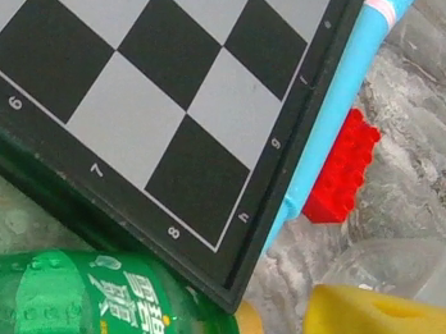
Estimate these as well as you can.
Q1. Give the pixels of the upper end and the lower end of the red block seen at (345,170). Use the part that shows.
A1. (369,113) and (322,226)

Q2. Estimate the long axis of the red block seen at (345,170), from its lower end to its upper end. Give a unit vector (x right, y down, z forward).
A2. (0.41, -0.80, 0.44)

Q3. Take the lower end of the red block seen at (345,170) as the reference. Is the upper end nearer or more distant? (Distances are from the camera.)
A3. more distant

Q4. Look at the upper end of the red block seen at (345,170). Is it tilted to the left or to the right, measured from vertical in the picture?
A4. right

